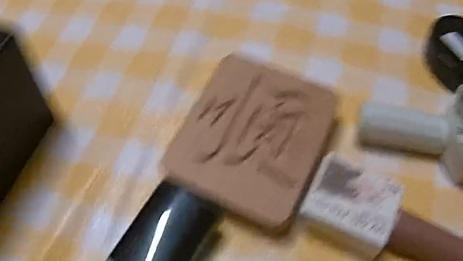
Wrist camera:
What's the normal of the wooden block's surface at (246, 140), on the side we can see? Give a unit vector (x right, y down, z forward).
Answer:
[-0.05, -0.49, -0.87]
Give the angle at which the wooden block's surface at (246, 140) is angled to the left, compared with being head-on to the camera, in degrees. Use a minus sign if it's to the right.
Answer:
1
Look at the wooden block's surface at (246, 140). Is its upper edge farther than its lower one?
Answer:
yes
